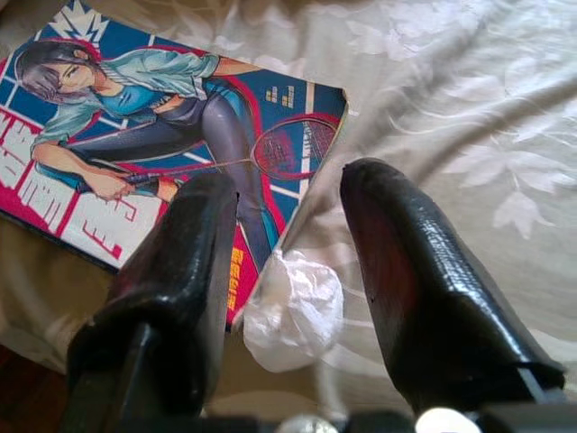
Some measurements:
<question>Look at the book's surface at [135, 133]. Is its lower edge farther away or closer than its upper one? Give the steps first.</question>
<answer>Normal (right, down, forward): (0.03, -0.45, -0.89)
Result: closer</answer>
